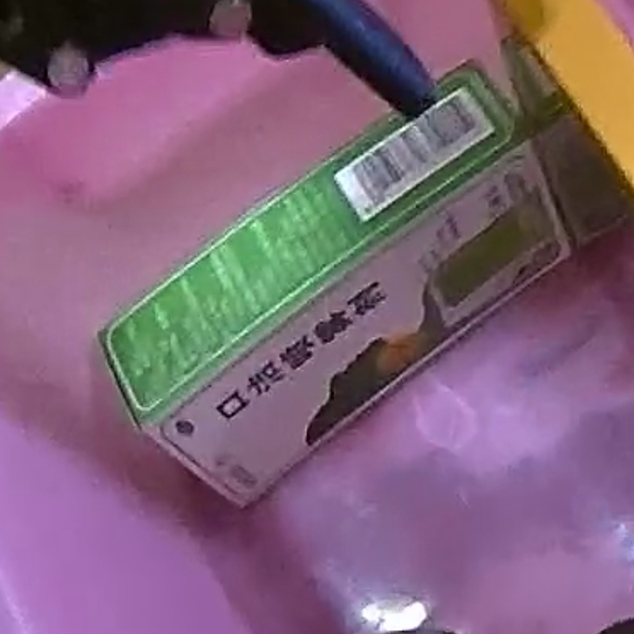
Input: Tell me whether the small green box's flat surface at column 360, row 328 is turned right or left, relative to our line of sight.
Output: right
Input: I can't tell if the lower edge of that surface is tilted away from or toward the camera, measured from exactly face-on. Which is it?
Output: away
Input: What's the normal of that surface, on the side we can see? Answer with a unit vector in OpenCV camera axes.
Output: x=0.47, y=0.70, z=-0.55
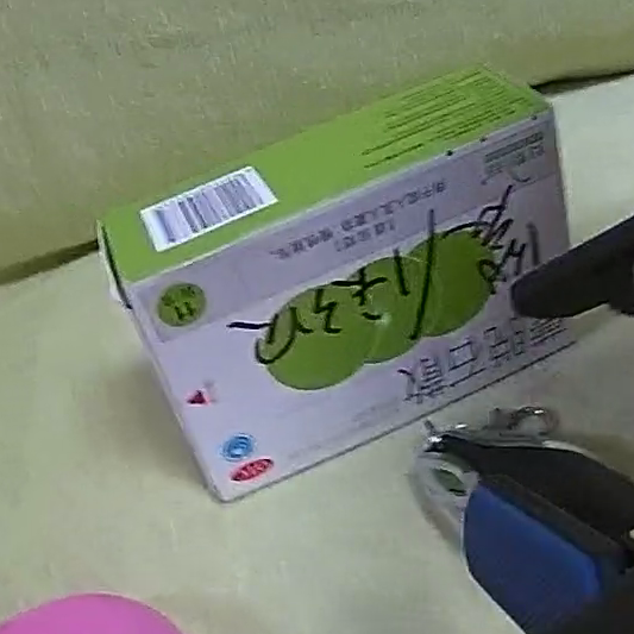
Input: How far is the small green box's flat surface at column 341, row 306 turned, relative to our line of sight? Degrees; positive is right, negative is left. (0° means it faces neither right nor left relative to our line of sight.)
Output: 20
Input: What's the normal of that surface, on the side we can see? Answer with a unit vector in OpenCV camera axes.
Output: x=0.28, y=0.49, z=-0.83
